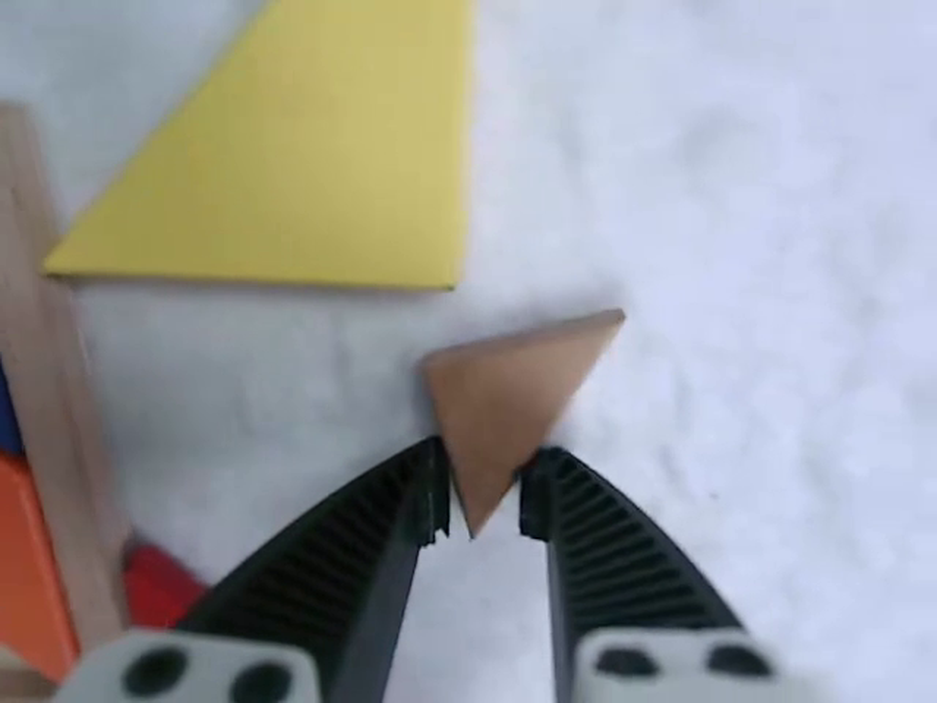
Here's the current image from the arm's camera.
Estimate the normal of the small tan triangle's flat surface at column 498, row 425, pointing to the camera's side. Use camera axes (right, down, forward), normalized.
(0.00, 0.43, -0.90)

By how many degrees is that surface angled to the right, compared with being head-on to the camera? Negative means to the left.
3

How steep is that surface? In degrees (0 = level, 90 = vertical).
7°

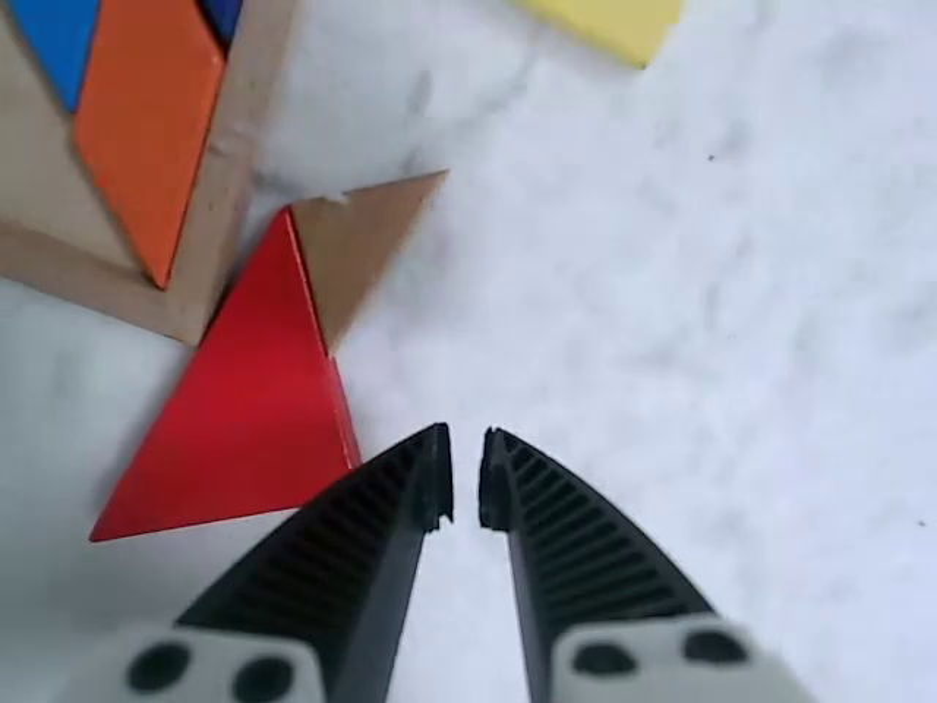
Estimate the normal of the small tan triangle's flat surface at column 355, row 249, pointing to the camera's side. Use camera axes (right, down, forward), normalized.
(0.07, 0.26, -0.96)

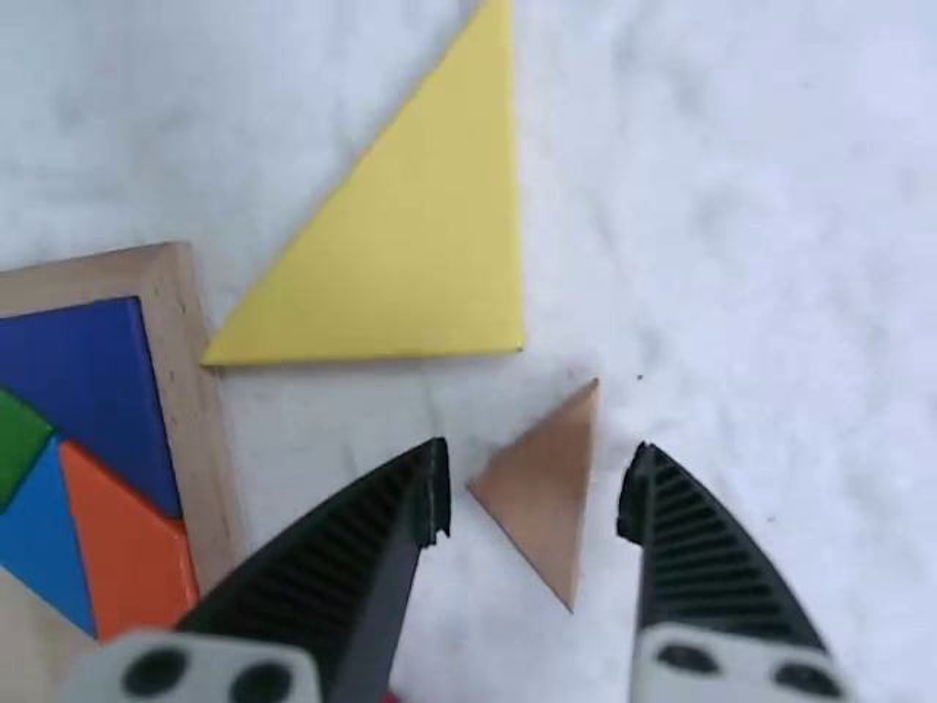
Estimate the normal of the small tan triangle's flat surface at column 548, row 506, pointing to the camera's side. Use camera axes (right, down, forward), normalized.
(-0.07, 0.19, -0.98)

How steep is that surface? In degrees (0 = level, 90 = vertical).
5°

